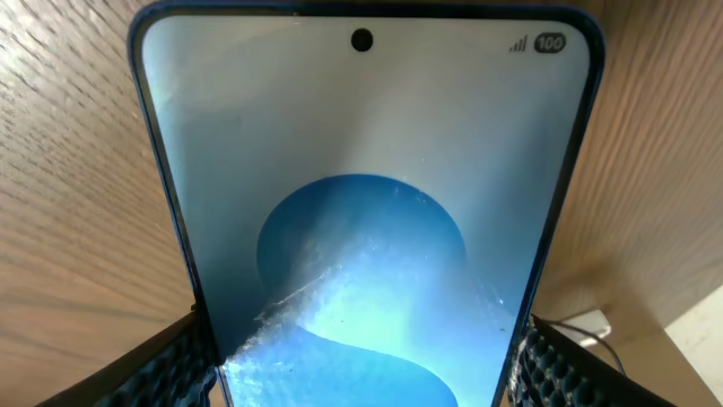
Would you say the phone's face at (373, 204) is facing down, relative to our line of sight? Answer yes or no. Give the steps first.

Normal (right, down, forward): (-0.05, 0.43, -0.90)
Result: yes

